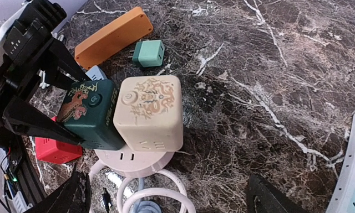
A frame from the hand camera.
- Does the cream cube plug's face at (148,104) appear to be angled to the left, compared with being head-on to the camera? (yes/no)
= yes
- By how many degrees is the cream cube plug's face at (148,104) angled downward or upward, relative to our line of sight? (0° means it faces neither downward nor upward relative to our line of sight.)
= up by 34 degrees
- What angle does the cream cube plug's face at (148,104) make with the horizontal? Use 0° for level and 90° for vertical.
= 15 degrees
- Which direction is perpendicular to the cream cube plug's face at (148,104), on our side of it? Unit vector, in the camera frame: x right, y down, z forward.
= x=-0.11, y=-0.54, z=-0.84
